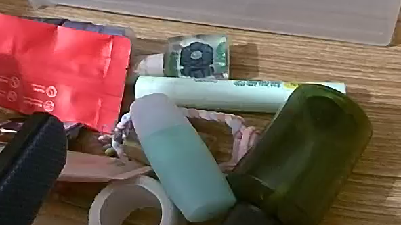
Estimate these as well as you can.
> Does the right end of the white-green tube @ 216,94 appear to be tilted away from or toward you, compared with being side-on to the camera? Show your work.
Ends: right 298,103; left 135,83
Axis, left to right (right, down, forward): x=0.97, y=0.13, z=-0.20
Result: Toward me
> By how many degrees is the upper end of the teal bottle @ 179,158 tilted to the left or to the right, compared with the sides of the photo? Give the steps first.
Ends: upper 145,96; lower 215,218
Result: 30 degrees to the left
